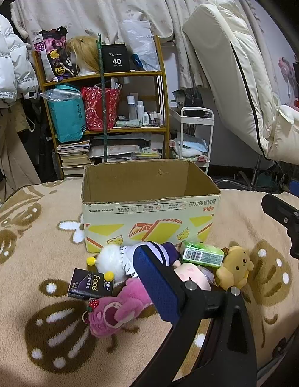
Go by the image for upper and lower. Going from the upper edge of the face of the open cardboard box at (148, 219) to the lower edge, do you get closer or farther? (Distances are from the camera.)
farther
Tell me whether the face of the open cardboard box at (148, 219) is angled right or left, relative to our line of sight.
right
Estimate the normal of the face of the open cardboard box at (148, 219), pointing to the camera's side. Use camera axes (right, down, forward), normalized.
x=0.26, y=0.55, z=-0.79
